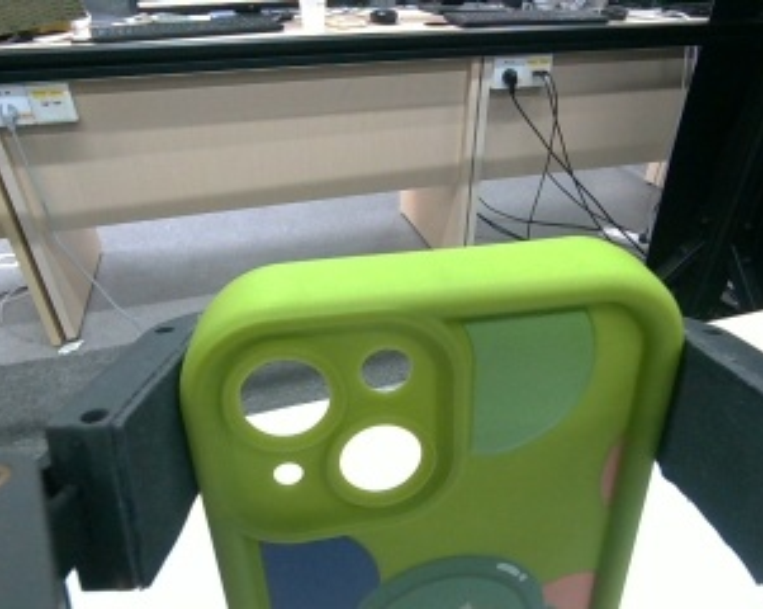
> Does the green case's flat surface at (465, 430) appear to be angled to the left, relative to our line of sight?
no
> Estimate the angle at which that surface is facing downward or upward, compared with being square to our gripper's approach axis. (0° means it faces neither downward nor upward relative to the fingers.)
down by 1 degree
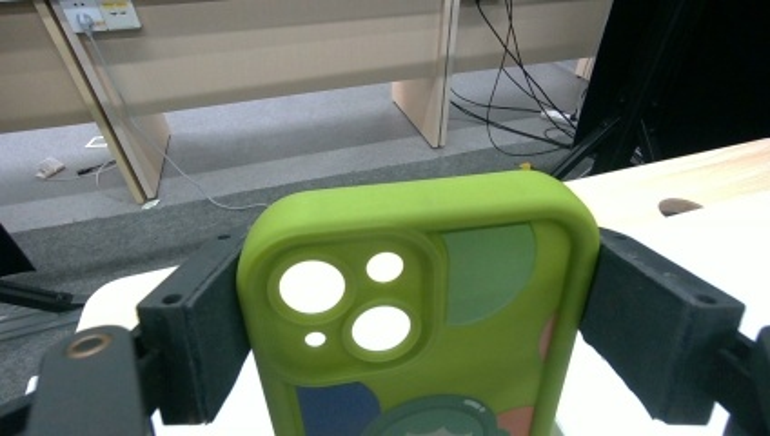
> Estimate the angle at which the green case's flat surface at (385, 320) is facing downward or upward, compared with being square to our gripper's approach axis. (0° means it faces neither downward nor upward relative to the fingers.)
down by 7 degrees
